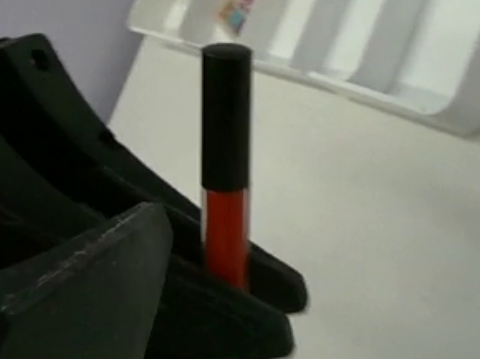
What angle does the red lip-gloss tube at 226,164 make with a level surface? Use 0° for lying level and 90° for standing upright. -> 28 degrees
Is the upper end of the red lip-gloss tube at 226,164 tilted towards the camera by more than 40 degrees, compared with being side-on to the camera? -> nope
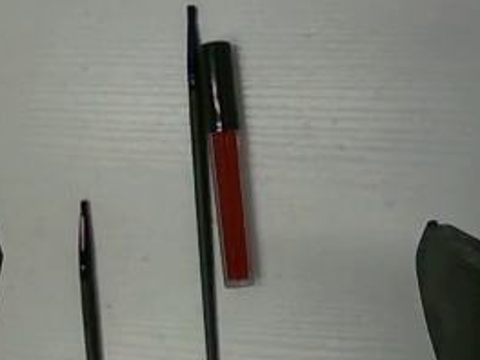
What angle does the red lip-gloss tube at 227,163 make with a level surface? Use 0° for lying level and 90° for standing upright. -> 1 degree
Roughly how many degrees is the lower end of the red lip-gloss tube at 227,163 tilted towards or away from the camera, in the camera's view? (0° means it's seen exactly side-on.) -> 0 degrees
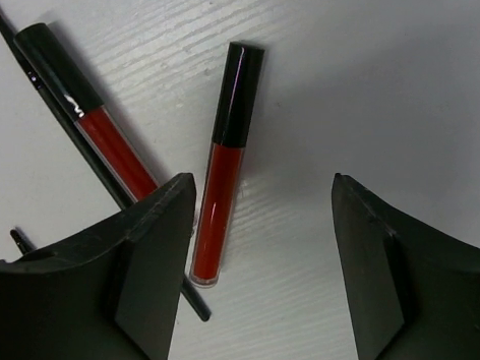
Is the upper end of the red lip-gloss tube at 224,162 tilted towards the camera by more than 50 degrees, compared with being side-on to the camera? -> nope
